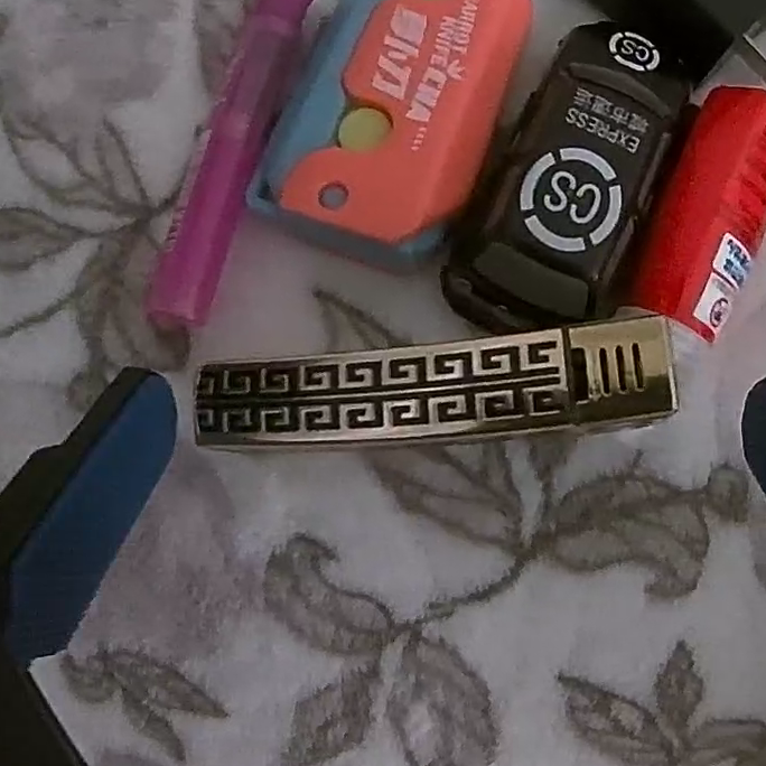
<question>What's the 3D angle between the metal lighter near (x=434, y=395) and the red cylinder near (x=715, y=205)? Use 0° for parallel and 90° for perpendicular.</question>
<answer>56 degrees.</answer>
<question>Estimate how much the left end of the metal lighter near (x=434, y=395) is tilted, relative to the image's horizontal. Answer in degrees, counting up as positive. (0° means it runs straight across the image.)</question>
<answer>-6</answer>
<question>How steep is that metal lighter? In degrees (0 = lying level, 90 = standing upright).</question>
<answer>15 degrees.</answer>
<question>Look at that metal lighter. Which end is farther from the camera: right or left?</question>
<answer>Left.</answer>
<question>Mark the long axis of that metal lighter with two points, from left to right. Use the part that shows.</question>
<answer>(x=192, y=411) and (x=675, y=359)</answer>
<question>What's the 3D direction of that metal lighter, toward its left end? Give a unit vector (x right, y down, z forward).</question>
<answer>(-0.94, 0.10, 0.31)</answer>
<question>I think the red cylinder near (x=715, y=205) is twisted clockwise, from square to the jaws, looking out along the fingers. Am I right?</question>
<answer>Yes.</answer>
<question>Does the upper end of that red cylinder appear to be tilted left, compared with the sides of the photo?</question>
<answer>No.</answer>
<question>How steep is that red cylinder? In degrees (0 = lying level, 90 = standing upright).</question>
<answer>4 degrees.</answer>
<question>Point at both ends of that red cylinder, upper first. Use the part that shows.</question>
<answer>(x=760, y=86) and (x=665, y=322)</answer>
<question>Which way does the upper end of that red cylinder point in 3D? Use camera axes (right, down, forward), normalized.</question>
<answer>(0.50, -0.87, -0.02)</answer>
